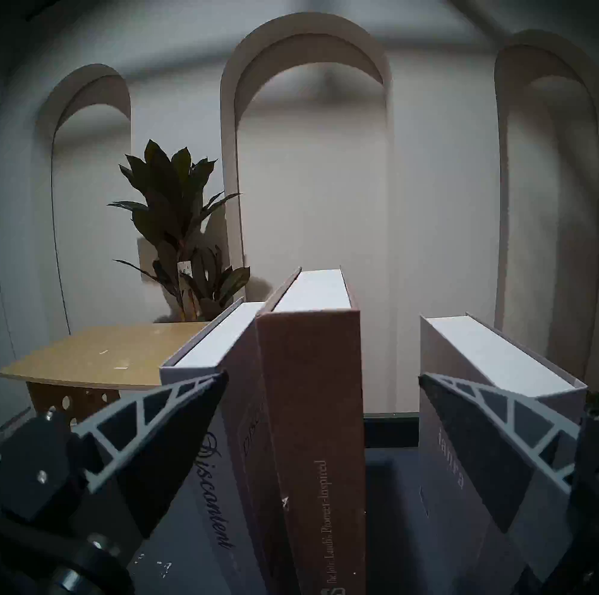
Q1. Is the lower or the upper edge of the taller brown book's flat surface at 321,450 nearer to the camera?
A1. upper

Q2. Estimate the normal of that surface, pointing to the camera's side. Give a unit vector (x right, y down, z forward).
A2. (-0.11, 0.21, -0.97)

